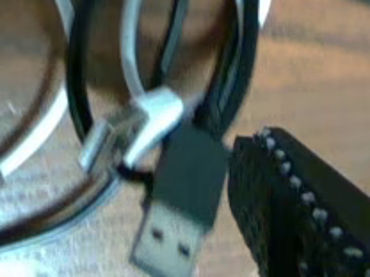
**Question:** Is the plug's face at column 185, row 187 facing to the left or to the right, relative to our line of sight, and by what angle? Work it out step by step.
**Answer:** Normal (right, down, forward): (0.36, -0.35, -0.86)
Result: Right by 22°

